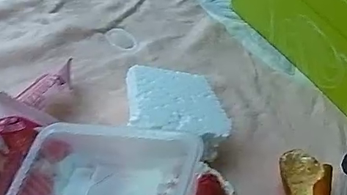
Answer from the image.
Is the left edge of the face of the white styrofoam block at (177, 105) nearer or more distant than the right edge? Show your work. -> Normal (right, down, forward): x=0.36, y=-0.74, z=-0.58
Result: nearer
